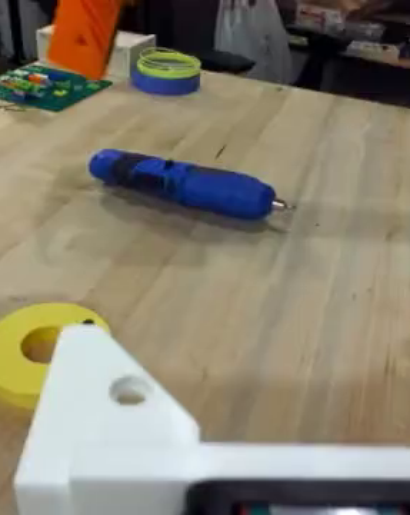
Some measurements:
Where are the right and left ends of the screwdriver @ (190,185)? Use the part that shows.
(287,207) and (90,162)
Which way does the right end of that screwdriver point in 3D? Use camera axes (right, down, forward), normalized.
x=0.93, y=0.25, z=-0.26
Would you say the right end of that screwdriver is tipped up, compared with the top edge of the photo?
No
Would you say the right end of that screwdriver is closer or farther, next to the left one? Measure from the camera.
Closer
